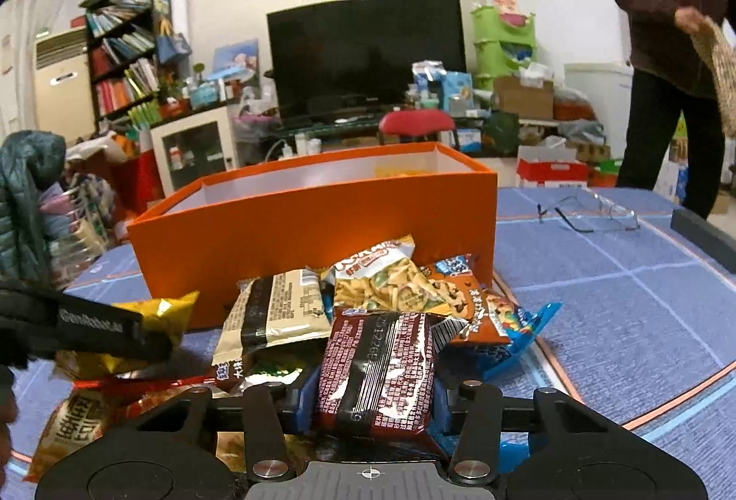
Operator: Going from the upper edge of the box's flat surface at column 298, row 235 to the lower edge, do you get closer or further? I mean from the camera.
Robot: further
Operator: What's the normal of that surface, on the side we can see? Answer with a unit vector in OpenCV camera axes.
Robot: x=0.06, y=0.42, z=-0.91
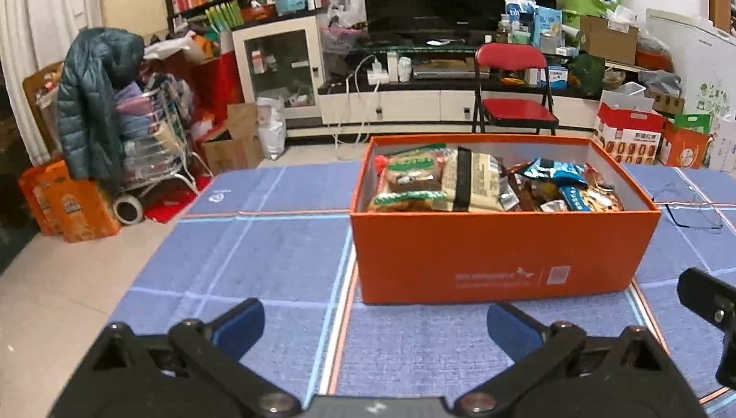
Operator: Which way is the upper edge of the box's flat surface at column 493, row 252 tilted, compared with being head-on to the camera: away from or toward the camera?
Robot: toward
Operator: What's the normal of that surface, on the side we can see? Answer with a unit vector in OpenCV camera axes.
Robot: x=-0.11, y=0.55, z=-0.83
